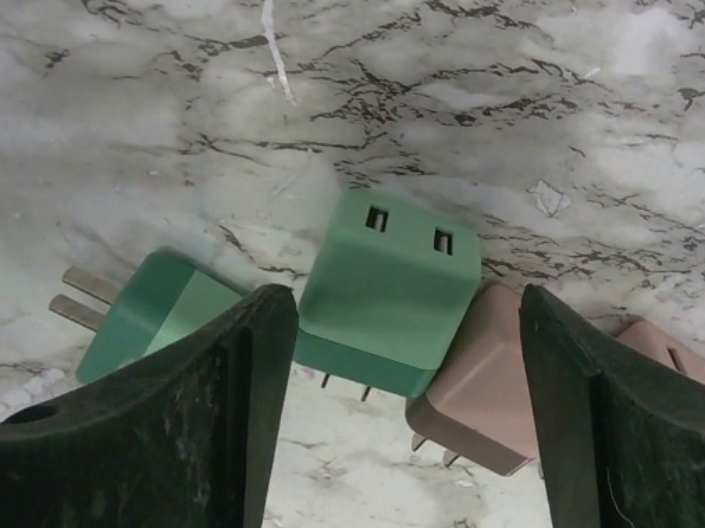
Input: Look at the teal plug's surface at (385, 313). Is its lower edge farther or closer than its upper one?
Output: Farther
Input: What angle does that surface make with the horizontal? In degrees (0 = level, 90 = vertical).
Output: 12°
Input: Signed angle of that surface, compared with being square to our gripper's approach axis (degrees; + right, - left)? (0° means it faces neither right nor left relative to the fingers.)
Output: 3
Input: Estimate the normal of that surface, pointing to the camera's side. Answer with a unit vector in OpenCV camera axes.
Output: x=-0.07, y=0.42, z=-0.91
